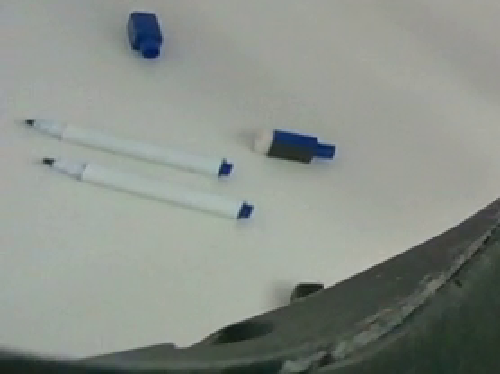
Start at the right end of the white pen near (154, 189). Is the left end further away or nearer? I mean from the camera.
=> Further away.
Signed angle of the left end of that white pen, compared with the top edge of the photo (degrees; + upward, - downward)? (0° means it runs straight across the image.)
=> 14
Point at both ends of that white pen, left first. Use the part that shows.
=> (42, 161) and (251, 214)
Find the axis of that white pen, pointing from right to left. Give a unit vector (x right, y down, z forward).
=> [-0.94, -0.33, 0.08]
